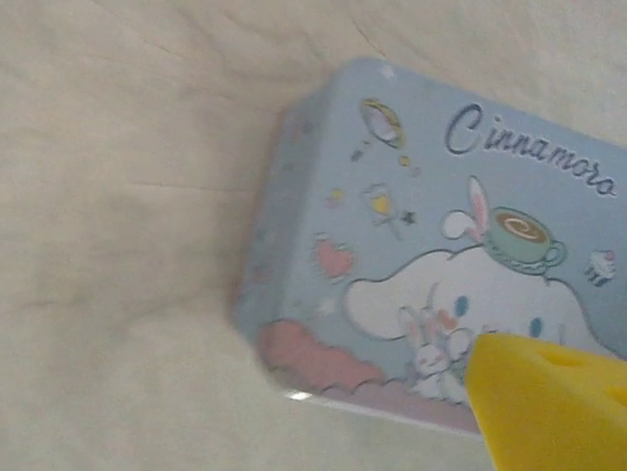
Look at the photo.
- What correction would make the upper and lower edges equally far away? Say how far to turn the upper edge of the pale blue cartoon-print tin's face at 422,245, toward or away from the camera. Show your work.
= Normal (right, down, forward): (0.38, 0.05, -0.92)
Result: Turn it away from the camera by 4°
